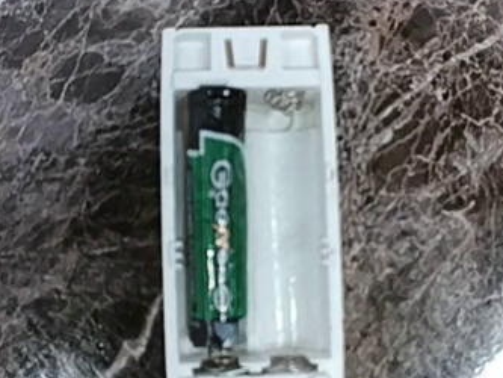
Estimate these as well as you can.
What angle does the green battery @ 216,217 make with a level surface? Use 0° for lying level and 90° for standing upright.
4 degrees

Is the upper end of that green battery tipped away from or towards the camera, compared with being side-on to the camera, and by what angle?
4 degrees away

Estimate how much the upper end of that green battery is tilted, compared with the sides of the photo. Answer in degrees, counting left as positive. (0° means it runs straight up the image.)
1

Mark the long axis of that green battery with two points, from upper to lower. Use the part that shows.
214,86 and 219,348

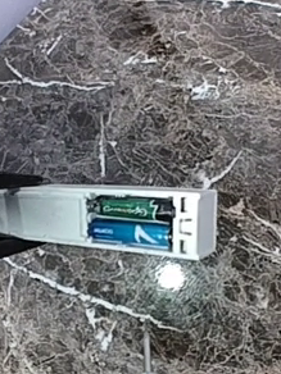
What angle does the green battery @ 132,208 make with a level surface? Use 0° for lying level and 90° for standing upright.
1 degree

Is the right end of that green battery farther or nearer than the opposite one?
nearer

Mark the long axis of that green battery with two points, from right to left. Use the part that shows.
175,212 and 89,204

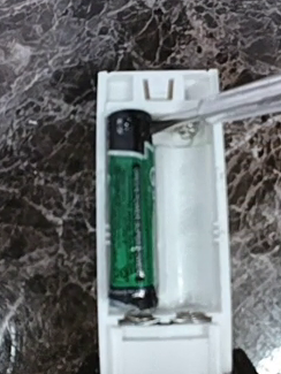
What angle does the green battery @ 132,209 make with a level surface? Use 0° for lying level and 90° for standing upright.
6 degrees

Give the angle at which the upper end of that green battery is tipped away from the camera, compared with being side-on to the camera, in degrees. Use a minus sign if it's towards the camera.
12

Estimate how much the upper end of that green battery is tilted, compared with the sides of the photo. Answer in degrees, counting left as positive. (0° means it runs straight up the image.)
1

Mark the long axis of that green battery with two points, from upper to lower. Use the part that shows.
130,109 and 135,309

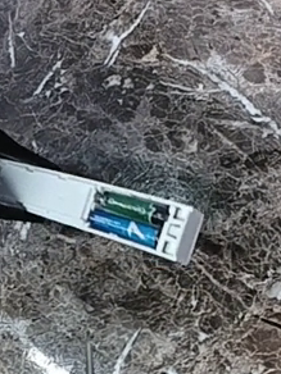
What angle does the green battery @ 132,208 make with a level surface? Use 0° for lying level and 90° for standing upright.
3 degrees

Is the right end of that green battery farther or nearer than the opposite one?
nearer

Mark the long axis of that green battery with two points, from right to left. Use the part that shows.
168,218 and 96,198

